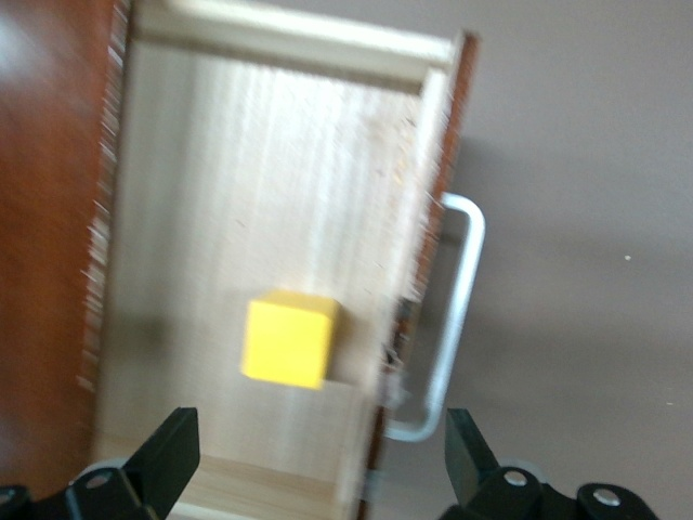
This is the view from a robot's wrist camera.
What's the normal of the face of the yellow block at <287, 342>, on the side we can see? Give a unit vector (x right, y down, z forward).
(-0.09, 0.12, -0.99)

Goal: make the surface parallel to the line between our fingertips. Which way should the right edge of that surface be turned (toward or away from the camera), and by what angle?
Turn it 5° away from the camera.

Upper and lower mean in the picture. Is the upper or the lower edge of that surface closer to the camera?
The upper edge.

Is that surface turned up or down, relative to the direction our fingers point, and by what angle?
2° down.

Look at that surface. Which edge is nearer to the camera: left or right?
The right edge.

